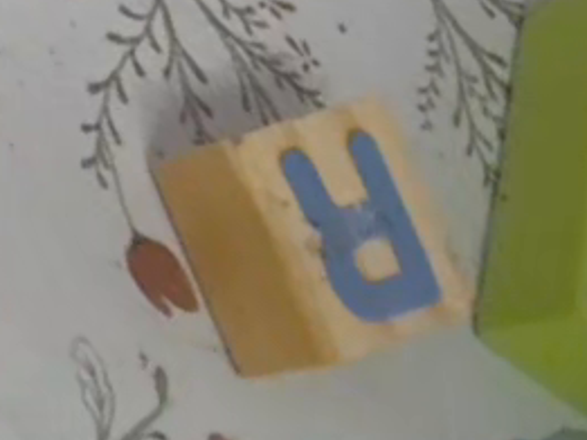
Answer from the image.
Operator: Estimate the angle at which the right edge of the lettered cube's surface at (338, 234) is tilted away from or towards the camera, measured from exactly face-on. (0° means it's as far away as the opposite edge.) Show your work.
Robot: Normal (right, down, forward): [0.74, -0.25, -0.62]
Result: Away by 51 degrees
